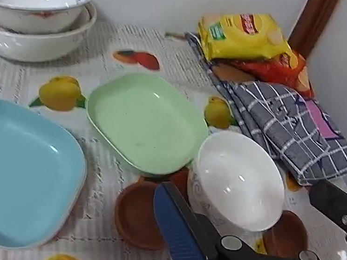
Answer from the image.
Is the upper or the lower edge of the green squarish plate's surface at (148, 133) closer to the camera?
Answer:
The lower edge
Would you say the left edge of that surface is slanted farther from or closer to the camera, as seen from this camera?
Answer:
Closer to the camera
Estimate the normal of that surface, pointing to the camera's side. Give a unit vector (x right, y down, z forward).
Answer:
[0.41, -0.62, -0.68]
